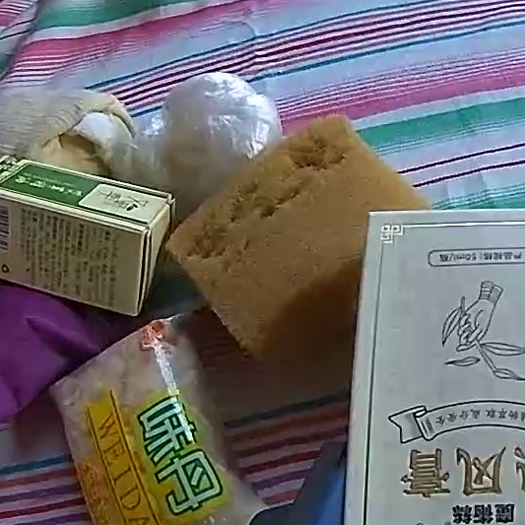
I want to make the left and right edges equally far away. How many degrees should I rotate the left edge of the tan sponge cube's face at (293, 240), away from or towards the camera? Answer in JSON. {"turn": "towards", "degrees": 26}
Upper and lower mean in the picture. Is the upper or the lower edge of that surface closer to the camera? lower
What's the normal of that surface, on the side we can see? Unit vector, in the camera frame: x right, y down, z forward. (-0.42, -0.48, -0.77)
